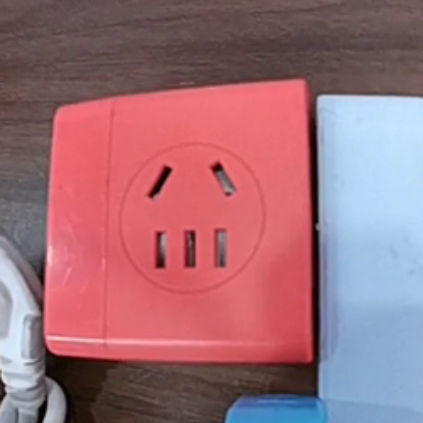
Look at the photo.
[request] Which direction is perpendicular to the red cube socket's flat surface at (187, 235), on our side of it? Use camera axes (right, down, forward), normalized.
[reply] x=-0.26, y=-0.19, z=-0.95
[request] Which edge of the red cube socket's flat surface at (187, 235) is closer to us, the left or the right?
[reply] right
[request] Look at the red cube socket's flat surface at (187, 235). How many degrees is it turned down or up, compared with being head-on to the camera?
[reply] 9° up
